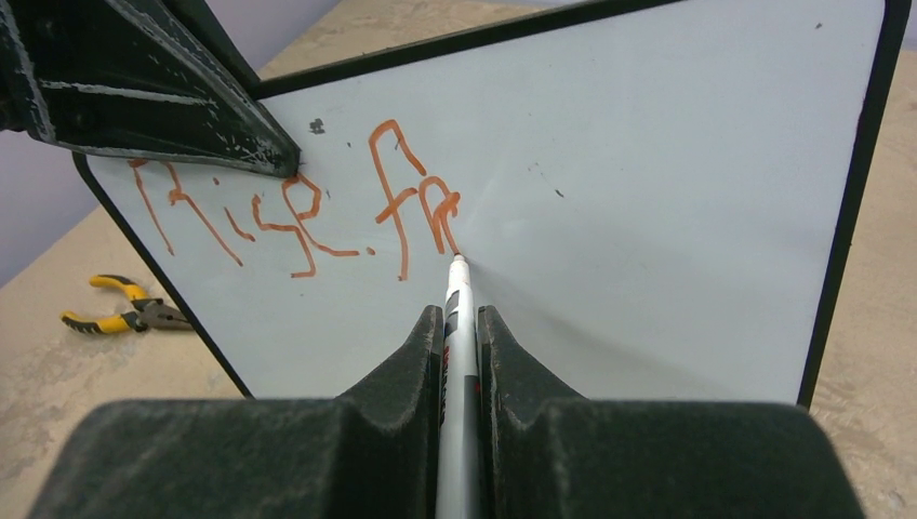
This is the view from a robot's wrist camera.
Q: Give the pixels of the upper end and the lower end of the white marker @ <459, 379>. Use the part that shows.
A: <459, 254> and <459, 518>
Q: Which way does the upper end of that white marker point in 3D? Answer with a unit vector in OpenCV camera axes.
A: (0.00, -0.36, 0.93)
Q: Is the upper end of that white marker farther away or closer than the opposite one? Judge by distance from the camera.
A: farther away
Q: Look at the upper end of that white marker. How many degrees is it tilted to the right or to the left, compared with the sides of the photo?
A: 0 degrees
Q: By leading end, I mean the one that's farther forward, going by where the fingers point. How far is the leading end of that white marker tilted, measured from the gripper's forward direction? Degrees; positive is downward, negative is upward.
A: 25
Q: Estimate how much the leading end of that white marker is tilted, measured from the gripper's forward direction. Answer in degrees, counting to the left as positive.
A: 1
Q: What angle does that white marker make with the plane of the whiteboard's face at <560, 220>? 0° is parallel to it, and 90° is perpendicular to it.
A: 73 degrees
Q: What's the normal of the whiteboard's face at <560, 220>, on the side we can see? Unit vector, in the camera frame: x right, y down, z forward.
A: (-0.16, 0.57, -0.81)
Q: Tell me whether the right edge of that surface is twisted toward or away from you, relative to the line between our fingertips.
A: toward me
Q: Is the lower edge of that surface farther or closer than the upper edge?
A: farther
